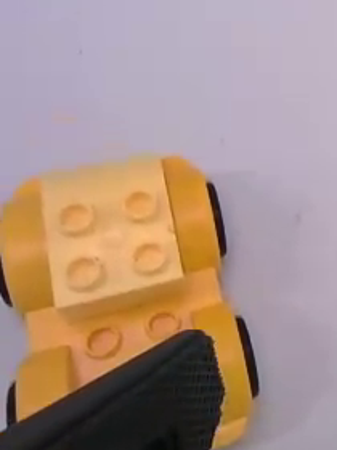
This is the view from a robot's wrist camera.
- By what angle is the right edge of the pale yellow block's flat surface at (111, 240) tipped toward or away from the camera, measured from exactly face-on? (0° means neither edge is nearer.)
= toward by 6 degrees
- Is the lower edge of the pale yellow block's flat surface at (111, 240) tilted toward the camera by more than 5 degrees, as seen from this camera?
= yes
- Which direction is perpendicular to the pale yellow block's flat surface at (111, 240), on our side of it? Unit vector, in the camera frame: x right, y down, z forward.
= (-0.04, -0.26, -0.97)
